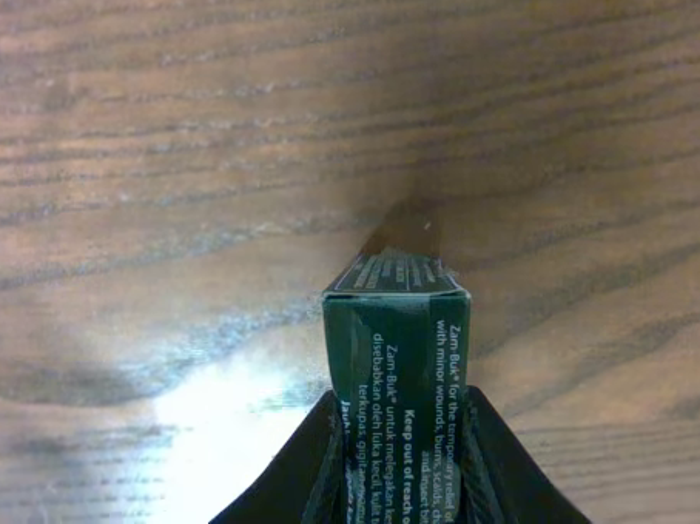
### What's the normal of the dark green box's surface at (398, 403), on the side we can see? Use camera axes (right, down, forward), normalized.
(-0.07, 0.15, -0.99)

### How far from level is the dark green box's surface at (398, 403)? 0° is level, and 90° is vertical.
4°.

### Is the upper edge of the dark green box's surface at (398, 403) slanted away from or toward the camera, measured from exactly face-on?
Toward the camera.

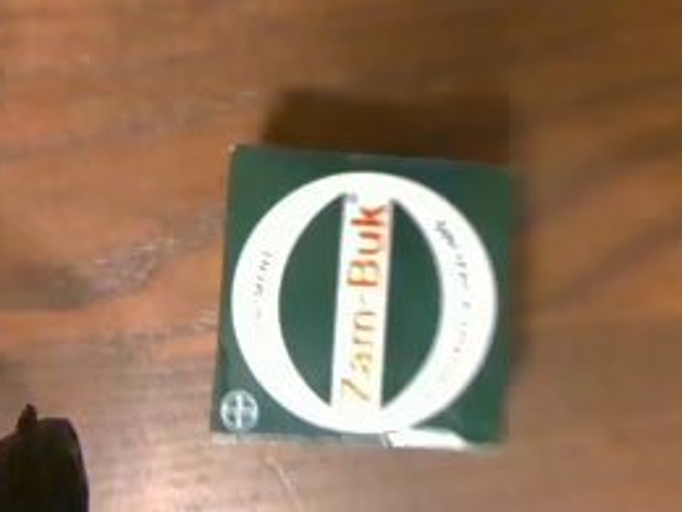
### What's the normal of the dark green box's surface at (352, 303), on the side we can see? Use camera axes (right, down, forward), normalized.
(-0.11, 0.04, -0.99)

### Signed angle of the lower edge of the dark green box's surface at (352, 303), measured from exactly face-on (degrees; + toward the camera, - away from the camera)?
-5

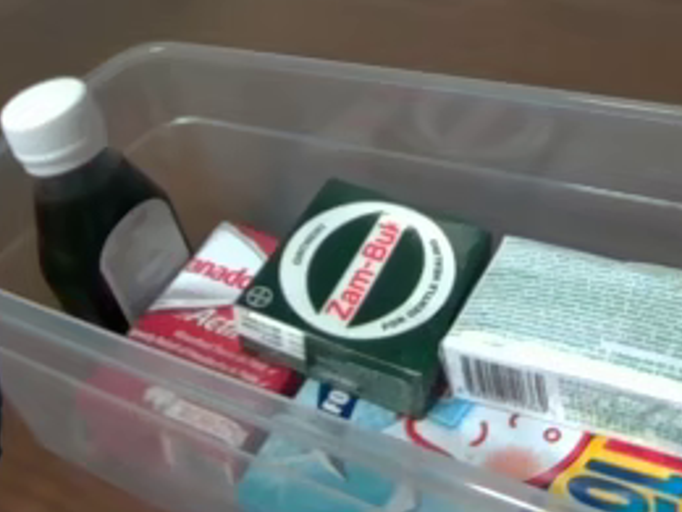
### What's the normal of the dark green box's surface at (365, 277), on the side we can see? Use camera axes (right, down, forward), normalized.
(-0.12, -0.65, -0.75)

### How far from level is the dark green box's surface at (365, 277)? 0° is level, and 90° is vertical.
9°.

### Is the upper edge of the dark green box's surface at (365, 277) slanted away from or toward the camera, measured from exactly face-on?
Away from the camera.

